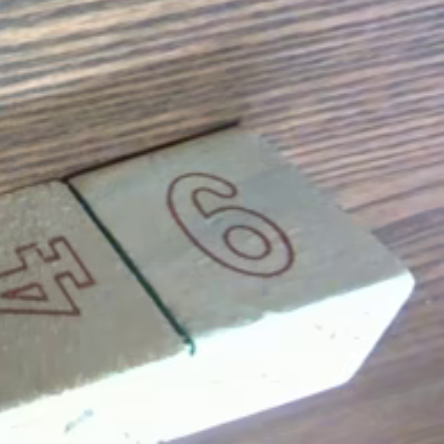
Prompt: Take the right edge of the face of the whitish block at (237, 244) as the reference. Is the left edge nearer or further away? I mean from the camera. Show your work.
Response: Normal (right, down, forward): (0.25, -0.61, -0.75)
Result: Nearer

